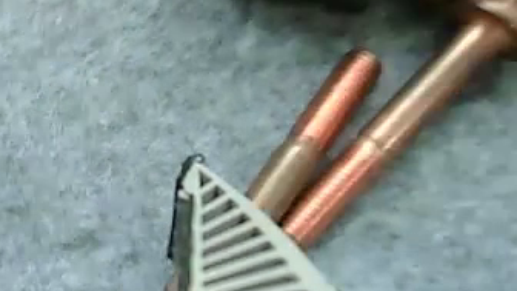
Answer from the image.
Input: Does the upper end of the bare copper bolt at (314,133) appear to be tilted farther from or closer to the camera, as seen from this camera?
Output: Farther from the camera.
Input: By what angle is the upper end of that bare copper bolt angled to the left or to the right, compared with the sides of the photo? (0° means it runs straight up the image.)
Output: 35 degrees to the right.
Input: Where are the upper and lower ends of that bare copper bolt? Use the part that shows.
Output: (371,52) and (260,210)
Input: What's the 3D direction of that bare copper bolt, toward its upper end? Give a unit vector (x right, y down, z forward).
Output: (0.54, -0.79, 0.27)
